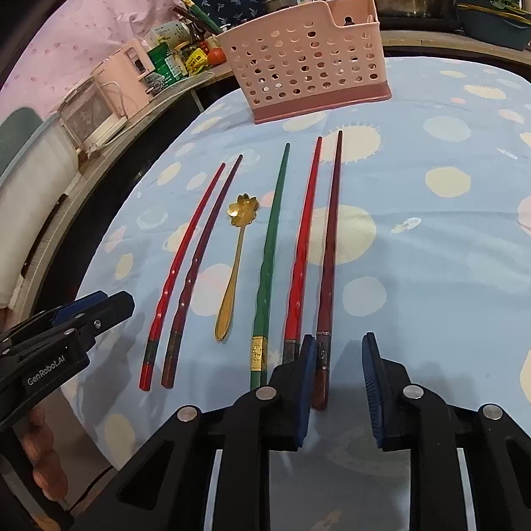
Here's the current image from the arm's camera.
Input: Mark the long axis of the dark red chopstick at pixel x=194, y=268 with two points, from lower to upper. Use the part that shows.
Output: x=166, y=388 and x=241, y=154
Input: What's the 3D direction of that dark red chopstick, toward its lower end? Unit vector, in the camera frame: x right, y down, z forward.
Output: [-0.17, 0.84, -0.51]
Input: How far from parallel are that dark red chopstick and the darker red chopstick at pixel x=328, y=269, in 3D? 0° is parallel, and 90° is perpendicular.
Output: 1°.
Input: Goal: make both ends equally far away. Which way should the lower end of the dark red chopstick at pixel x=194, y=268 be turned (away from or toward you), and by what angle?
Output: Turn it 32° away from me.
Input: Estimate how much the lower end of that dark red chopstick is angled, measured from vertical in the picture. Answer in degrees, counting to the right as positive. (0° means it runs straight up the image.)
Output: -18
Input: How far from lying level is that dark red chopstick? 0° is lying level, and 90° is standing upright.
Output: 0°.
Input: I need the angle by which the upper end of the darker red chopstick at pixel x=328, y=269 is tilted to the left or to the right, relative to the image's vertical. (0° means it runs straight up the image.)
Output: 4° right.
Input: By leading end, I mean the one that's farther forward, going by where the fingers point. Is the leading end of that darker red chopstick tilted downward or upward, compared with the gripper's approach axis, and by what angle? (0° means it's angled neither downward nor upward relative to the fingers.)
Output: 46° up.
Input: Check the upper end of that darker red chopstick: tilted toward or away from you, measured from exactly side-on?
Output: Away.
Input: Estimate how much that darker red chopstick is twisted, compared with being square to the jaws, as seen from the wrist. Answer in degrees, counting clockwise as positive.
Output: 3
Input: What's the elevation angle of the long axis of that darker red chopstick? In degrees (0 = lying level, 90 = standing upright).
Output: 0°.
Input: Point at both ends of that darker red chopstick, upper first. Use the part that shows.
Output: x=340, y=130 and x=319, y=409
